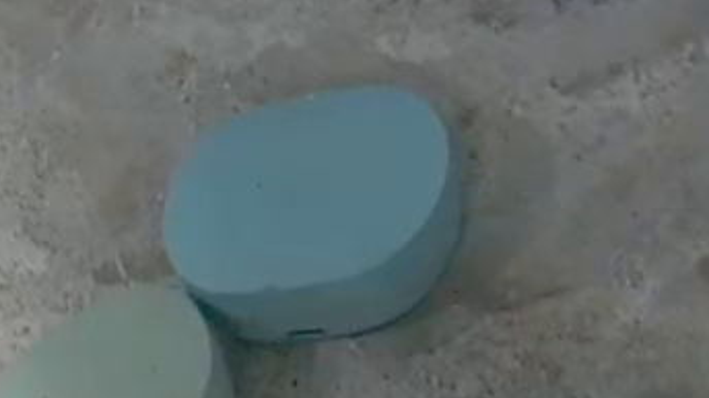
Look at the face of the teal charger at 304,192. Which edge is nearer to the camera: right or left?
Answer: Right.
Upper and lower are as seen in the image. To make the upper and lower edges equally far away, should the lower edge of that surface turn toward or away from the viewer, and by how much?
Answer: Turn it 33° away from the viewer.
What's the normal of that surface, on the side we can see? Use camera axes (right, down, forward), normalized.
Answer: (-0.18, -0.52, -0.83)
